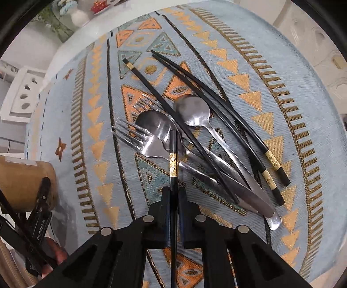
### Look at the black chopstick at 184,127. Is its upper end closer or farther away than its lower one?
farther away

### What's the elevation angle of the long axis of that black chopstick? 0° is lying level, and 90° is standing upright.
2 degrees

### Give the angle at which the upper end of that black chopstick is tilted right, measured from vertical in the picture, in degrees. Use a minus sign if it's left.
-38

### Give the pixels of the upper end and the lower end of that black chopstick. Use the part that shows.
123,58 and 237,203

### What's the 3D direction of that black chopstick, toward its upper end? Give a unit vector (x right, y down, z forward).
[-0.54, -0.77, 0.33]

